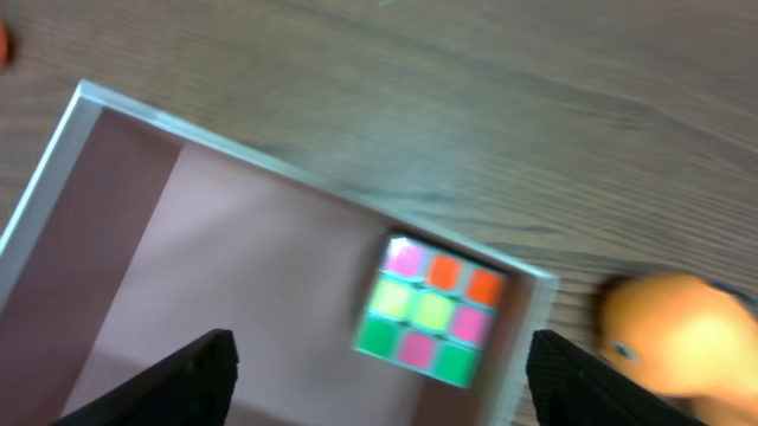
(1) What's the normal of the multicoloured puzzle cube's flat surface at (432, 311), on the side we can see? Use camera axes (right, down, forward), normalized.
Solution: (0.09, -0.05, -1.00)
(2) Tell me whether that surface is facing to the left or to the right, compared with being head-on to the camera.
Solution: Right.
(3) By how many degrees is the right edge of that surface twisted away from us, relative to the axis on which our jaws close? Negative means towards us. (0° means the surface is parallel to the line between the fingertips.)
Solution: 5
